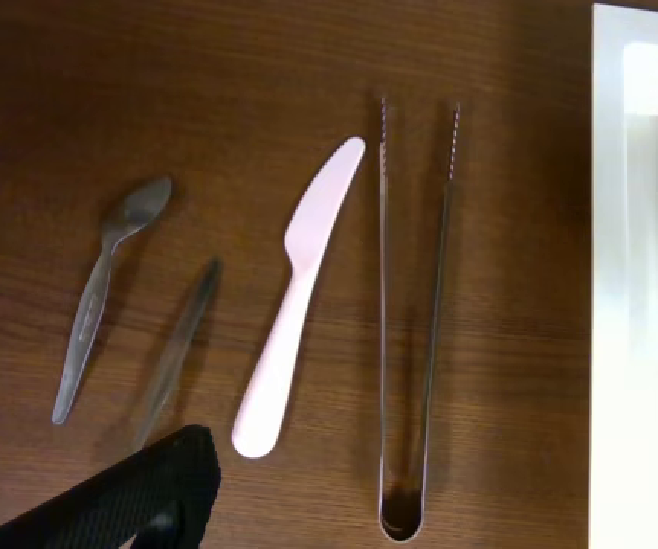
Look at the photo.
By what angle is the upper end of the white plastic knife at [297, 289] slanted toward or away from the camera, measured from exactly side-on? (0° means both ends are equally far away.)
7 degrees away.
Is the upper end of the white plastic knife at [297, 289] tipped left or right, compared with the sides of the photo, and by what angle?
16 degrees right.
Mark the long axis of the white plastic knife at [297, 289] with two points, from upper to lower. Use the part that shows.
[343, 132] and [248, 457]
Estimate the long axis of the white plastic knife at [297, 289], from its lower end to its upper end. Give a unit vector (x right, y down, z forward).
(0.26, -0.95, 0.16)
